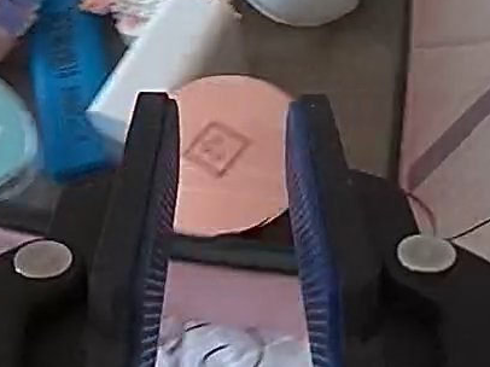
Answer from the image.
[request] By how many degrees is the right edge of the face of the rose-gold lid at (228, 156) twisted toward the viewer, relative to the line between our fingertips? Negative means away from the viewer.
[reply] 7
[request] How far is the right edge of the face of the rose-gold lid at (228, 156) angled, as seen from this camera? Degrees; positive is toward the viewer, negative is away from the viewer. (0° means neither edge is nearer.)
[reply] 7
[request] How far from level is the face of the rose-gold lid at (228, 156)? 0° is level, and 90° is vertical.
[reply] 2 degrees
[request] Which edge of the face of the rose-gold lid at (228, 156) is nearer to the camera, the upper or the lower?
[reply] The lower edge
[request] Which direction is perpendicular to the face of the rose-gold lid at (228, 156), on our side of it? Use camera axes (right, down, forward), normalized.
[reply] [-0.09, -0.44, -0.90]
